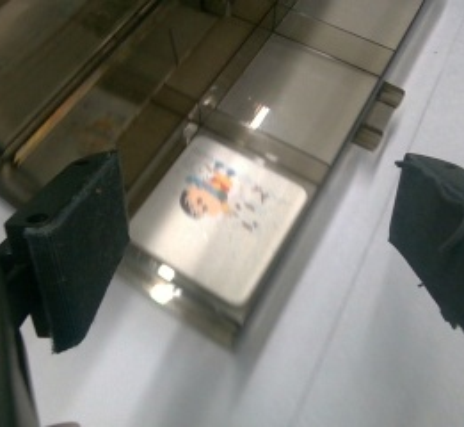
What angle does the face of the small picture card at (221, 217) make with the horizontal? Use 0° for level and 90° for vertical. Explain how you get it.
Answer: Normal (right, down, forward): (-0.05, -0.41, -0.91)
Up: (-0.05, -0.41, -0.91)
Result: 0 deg
